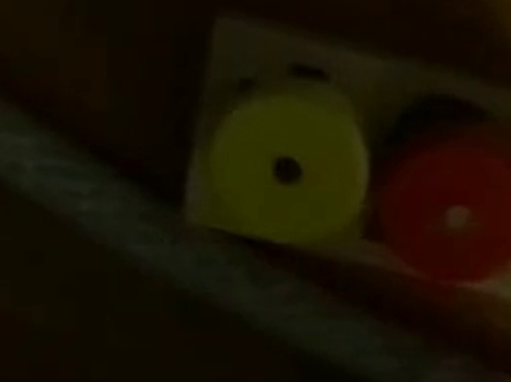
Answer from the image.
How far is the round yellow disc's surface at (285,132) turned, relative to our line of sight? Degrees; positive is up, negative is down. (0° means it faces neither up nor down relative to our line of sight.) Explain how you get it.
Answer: Normal (right, down, forward): [-0.19, 0.33, -0.92]
Result: -17
